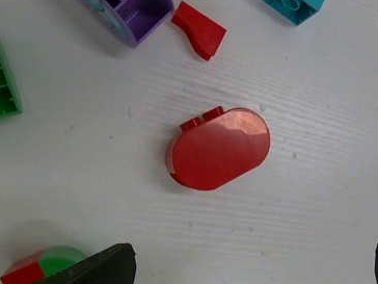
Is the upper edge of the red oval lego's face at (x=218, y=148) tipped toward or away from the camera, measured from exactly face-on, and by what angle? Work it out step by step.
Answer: Normal (right, down, forward): (0.18, -0.05, -0.98)
Result: 2° away.
